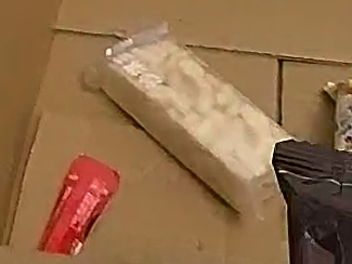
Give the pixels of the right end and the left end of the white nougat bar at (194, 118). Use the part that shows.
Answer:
(275, 193) and (114, 42)
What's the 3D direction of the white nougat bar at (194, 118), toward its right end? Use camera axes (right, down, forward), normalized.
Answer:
(0.63, 0.60, -0.50)
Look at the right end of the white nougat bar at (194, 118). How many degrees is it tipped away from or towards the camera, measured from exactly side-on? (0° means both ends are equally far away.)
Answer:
Towards the camera by 30°
